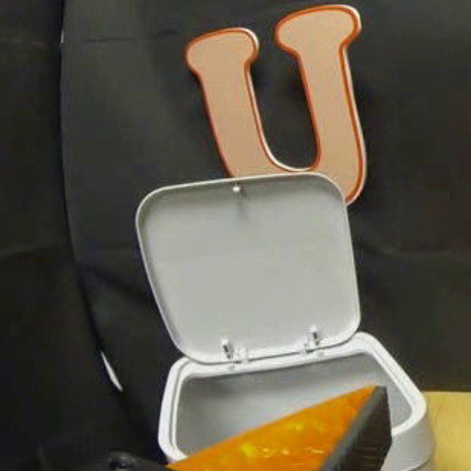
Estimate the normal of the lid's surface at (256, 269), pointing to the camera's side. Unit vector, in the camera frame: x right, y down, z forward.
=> [0.05, 0.29, -0.96]
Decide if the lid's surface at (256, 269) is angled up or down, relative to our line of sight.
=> down
